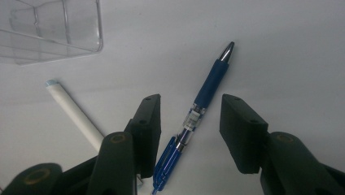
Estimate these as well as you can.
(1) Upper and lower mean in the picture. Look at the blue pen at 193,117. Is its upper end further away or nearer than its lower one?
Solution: Nearer.
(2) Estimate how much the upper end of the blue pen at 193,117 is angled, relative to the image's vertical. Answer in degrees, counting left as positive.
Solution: -29
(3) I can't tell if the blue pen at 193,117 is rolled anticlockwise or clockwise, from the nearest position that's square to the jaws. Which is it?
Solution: Clockwise.
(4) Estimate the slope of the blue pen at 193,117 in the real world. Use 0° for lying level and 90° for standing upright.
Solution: 0 deg.
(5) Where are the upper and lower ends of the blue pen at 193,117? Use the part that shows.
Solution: 234,43 and 151,193
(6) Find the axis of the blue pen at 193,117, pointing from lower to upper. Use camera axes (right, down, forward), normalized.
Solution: (0.43, -0.87, -0.23)
